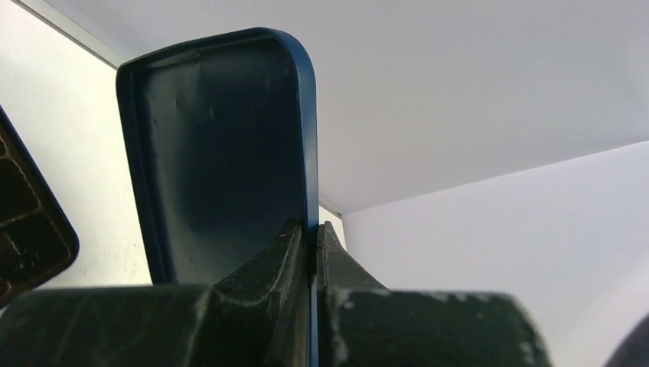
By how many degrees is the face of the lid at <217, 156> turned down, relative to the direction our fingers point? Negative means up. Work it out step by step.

Normal (right, down, forward): (-0.40, 0.16, -0.90)
Fingers: (0.01, -0.77, 0.64)
Result: -40

